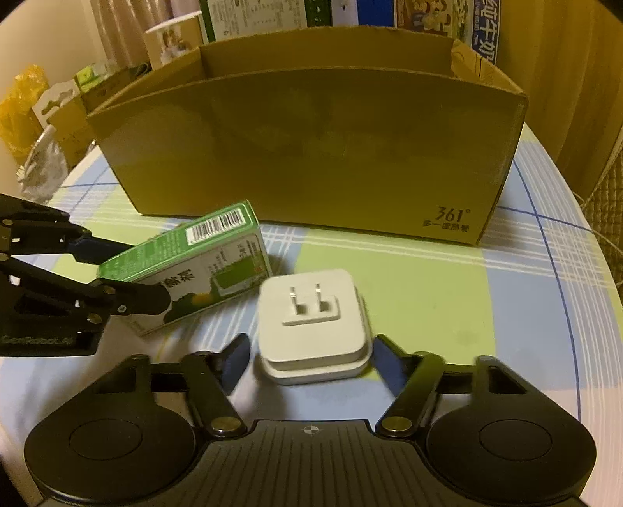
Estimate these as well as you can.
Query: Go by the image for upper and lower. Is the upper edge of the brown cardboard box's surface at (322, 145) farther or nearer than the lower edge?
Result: Nearer
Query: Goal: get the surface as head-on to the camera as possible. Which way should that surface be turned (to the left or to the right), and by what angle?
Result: Turn it right by 13 degrees
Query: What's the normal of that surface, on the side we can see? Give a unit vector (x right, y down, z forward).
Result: [-0.22, 0.77, -0.59]
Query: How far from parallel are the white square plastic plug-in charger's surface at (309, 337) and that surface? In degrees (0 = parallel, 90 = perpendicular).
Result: 86 degrees
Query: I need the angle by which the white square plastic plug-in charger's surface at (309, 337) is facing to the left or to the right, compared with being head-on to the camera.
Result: Left by 6 degrees
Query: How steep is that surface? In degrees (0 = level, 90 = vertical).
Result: 5 degrees
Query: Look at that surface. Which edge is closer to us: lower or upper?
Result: Lower
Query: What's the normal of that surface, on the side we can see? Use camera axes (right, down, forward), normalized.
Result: [-0.09, -0.56, -0.83]
